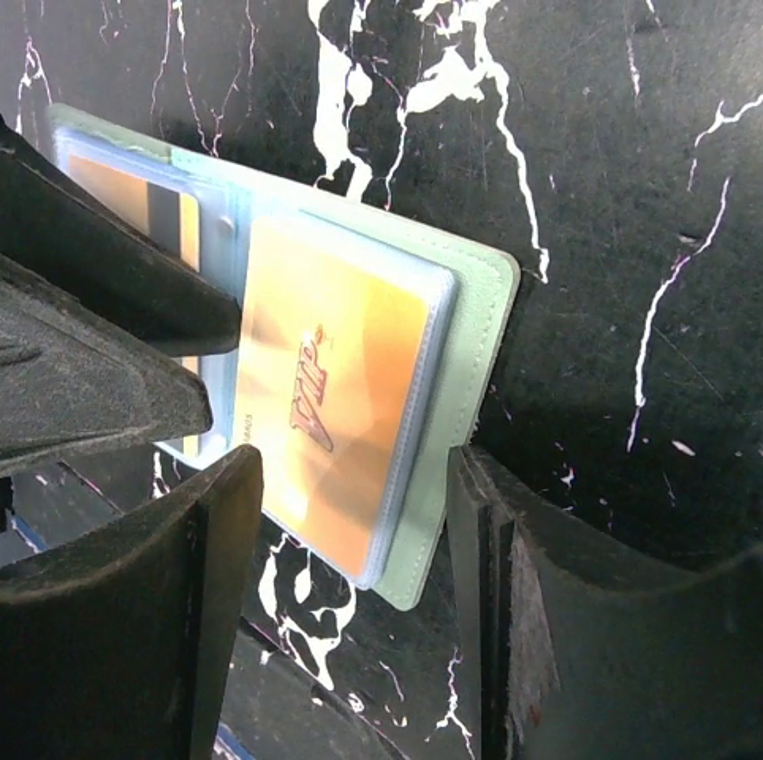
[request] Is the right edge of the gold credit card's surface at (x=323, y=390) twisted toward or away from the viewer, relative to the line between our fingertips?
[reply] toward
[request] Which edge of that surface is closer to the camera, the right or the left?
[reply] right
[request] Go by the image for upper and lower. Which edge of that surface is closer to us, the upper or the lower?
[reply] upper
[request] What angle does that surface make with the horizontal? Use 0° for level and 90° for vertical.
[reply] 3°
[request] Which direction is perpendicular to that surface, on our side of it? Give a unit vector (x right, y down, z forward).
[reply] (-0.57, 0.25, -0.79)
